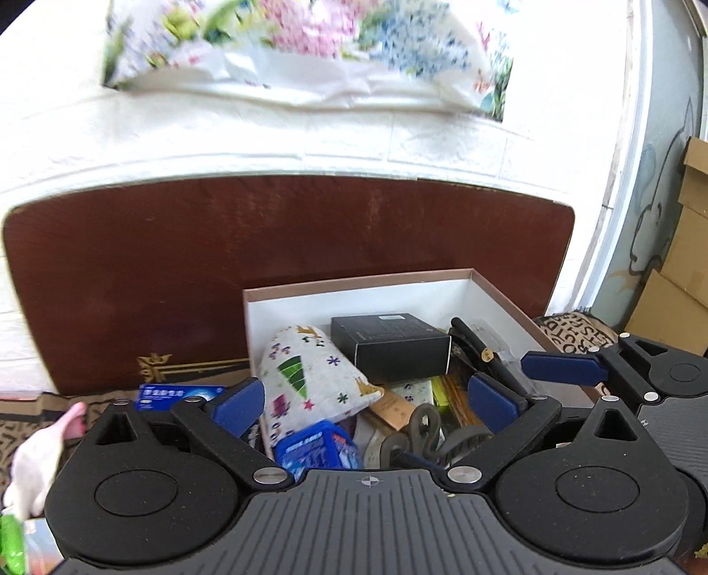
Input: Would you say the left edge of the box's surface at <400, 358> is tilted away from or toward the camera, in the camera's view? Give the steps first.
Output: Normal (right, down, forward): x=0.27, y=0.11, z=-0.96
Result: Toward
